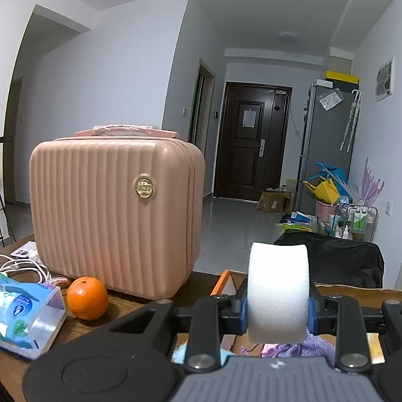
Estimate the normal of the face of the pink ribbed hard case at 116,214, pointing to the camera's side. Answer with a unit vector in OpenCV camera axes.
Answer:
x=-0.25, y=0.19, z=-0.95
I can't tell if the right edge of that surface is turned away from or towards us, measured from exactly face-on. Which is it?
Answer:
Towards.
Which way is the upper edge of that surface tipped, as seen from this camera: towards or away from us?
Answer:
Towards.
